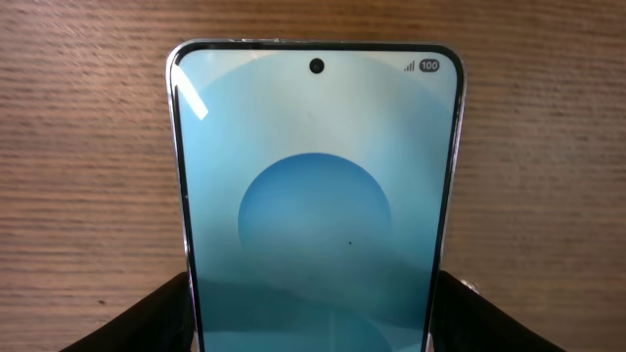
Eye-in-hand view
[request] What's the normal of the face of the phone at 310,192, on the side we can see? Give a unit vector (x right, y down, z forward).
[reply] x=0.04, y=0.30, z=-0.95
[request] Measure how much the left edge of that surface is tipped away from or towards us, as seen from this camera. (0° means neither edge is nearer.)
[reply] Towards by 2°
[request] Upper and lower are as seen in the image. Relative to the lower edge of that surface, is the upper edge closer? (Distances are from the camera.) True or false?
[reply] True
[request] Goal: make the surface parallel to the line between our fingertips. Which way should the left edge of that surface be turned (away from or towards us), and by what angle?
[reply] Turn it away from us by 2°
